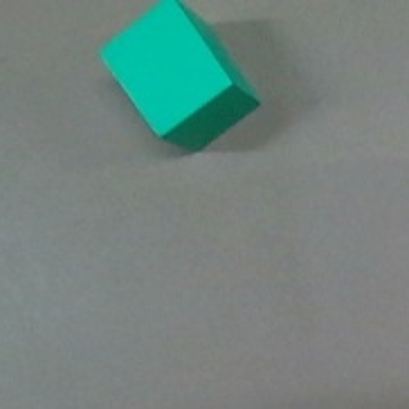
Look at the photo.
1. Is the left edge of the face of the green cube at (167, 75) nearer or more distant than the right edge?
more distant
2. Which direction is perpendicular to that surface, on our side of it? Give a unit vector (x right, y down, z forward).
x=-0.32, y=-0.01, z=-0.95
